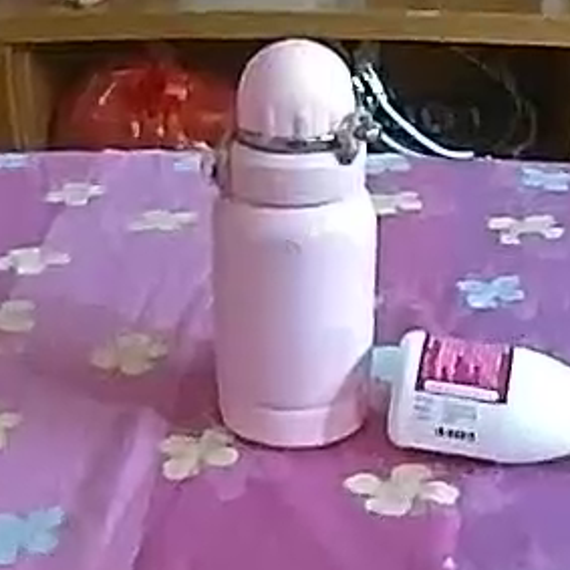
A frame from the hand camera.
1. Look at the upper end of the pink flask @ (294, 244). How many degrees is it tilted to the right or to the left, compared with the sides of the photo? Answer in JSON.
{"direction": "none", "degrees": 0}
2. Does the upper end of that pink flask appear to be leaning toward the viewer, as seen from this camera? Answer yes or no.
Yes.
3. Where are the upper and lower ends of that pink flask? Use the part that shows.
(296, 39) and (295, 450)
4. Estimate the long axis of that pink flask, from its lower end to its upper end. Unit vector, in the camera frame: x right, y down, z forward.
(-0.01, -0.94, -0.34)
